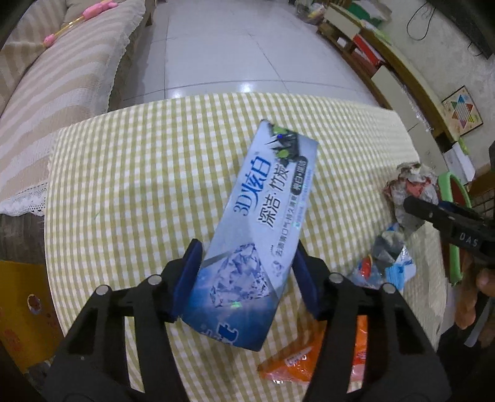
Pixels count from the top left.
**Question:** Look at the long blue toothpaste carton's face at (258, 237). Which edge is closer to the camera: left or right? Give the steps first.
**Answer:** Normal (right, down, forward): x=0.12, y=-0.33, z=-0.94
Result: Left

